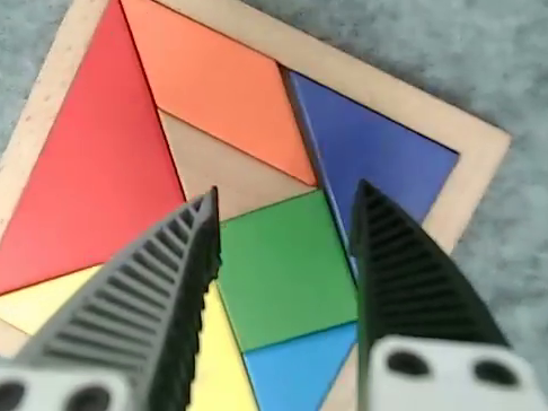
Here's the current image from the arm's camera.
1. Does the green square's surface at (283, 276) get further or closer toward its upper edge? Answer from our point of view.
Closer
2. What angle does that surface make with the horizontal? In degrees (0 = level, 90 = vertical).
2 degrees
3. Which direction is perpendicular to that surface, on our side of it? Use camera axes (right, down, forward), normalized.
(-0.12, 0.18, -0.98)
